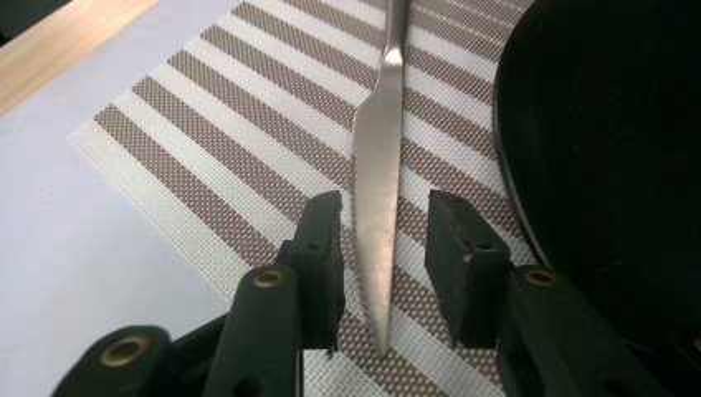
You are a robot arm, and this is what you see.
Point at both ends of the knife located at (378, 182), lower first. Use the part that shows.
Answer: (367, 355) and (389, 0)
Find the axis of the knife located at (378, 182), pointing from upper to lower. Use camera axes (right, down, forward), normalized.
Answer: x=-0.09, y=0.91, z=-0.40
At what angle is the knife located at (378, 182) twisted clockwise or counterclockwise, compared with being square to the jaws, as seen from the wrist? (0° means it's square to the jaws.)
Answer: 7° clockwise
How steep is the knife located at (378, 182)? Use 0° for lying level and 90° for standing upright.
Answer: 1°
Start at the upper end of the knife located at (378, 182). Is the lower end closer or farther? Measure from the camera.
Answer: closer
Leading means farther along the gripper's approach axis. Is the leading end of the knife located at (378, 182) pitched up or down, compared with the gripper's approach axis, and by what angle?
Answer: 48° up
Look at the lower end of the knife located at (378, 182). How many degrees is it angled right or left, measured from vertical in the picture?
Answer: 4° left
